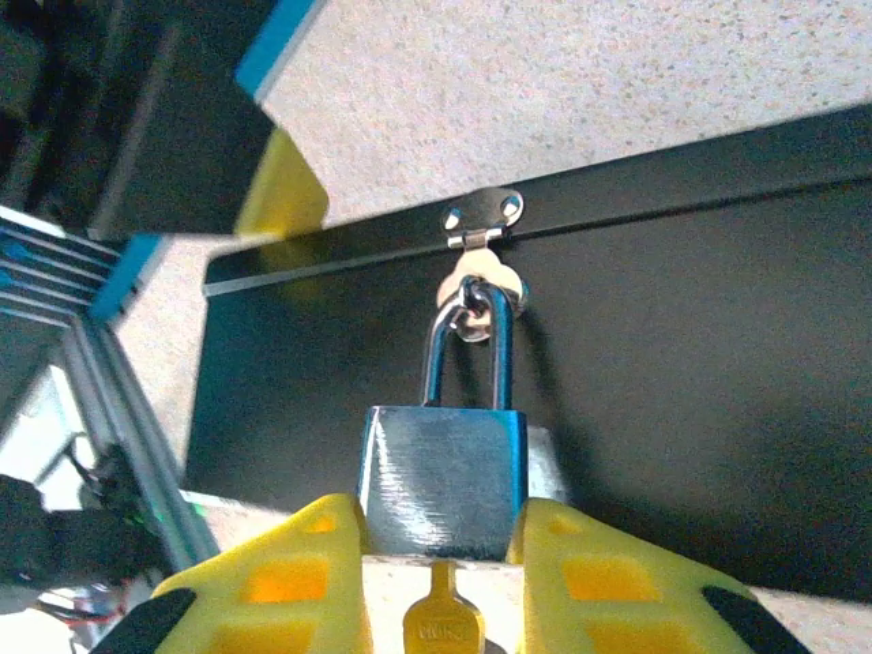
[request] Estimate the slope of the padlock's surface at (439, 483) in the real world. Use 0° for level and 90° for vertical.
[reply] 25°
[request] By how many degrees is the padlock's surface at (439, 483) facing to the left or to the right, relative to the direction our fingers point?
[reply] 8° left
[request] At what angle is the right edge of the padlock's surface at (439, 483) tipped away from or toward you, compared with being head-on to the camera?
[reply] 7° toward
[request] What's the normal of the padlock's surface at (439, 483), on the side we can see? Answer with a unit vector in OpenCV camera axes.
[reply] (-0.12, -0.32, -0.94)
